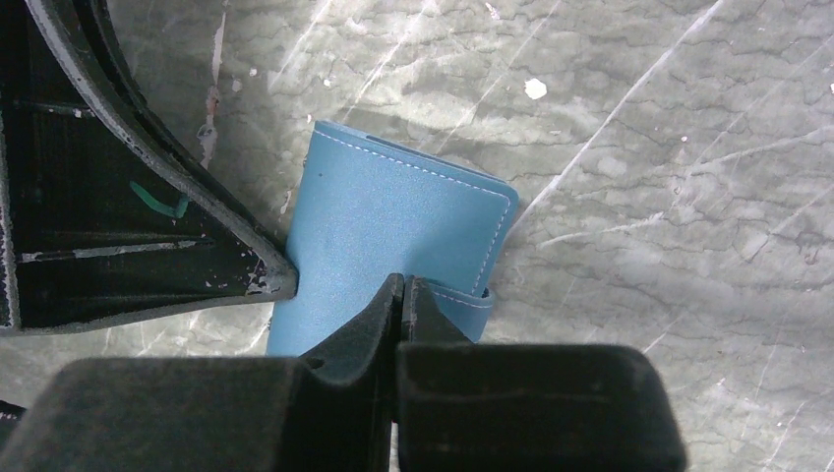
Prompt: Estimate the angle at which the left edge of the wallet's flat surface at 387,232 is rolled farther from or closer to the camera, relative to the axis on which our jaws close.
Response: Farther from the camera by 9 degrees.

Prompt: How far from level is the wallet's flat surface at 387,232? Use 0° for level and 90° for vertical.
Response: 4 degrees.

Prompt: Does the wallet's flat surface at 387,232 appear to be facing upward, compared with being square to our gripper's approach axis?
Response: Yes.

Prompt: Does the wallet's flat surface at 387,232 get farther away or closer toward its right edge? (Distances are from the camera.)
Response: Closer.

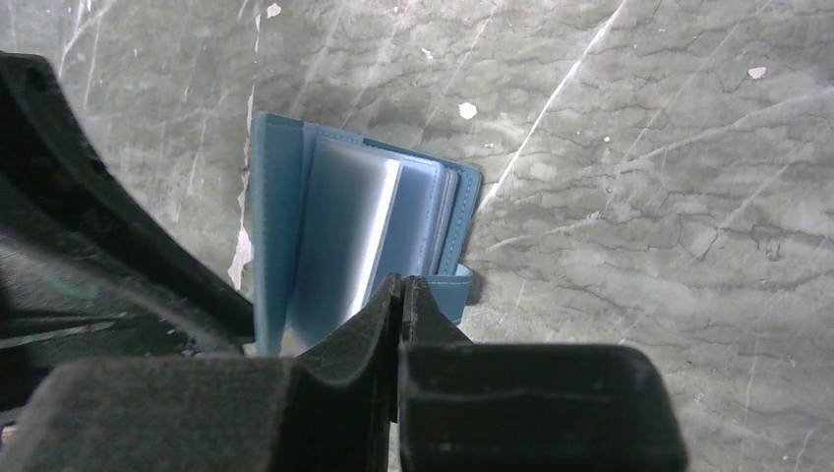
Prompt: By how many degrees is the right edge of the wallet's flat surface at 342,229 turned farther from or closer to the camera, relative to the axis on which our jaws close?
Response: Closer to the camera by 25 degrees.

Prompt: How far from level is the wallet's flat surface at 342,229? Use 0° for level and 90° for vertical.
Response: 4 degrees.

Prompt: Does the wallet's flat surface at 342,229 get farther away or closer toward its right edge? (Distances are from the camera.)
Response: Closer.

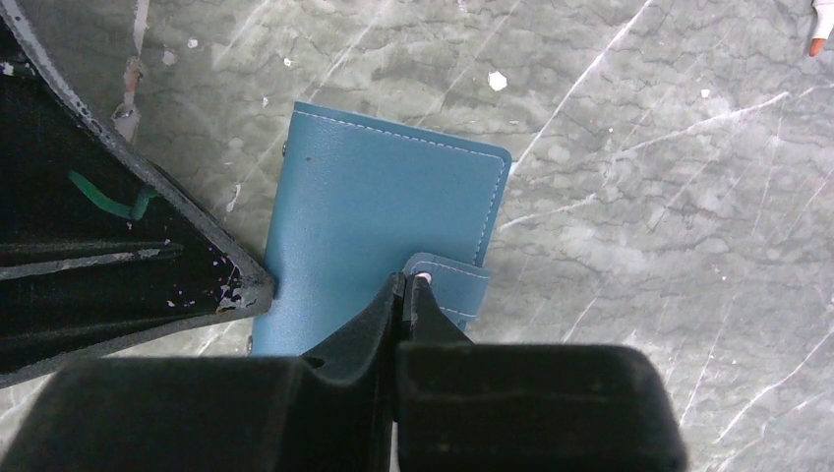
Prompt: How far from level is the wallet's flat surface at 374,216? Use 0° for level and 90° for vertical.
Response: 6 degrees.

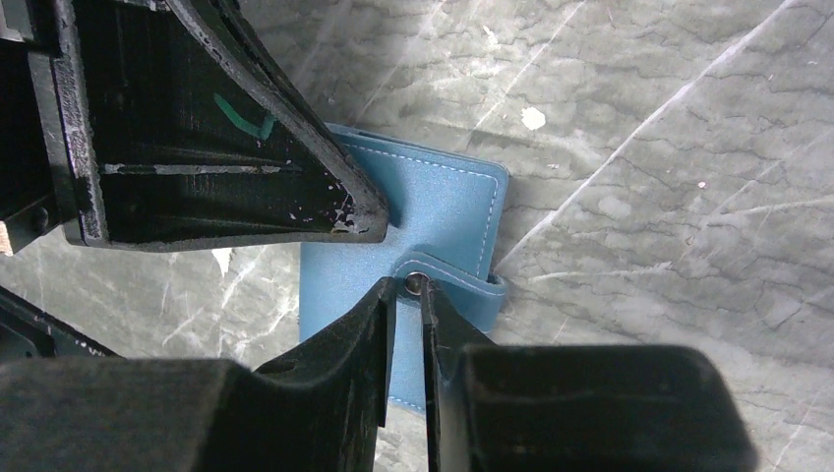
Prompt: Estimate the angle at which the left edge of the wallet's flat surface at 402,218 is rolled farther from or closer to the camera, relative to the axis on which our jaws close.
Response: Farther from the camera by 20 degrees.

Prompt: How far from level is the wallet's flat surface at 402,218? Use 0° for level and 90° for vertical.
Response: 2 degrees.

